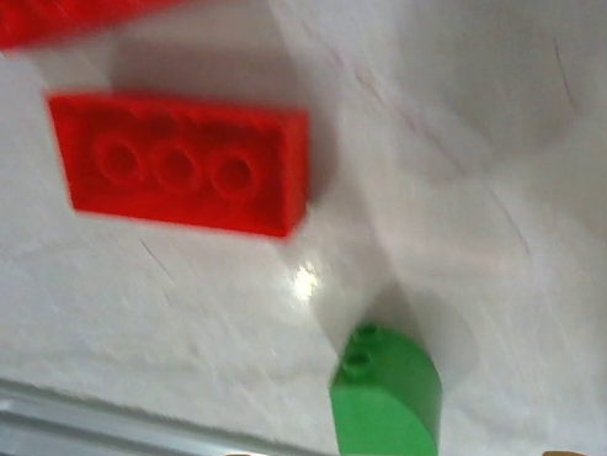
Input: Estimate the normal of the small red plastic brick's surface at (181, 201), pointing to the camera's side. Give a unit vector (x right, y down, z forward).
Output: x=-0.29, y=0.30, z=-0.91
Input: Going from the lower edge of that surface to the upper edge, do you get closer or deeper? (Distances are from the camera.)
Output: closer
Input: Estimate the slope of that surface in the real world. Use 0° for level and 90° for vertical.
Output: 4 degrees
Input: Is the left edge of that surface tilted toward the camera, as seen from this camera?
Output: no
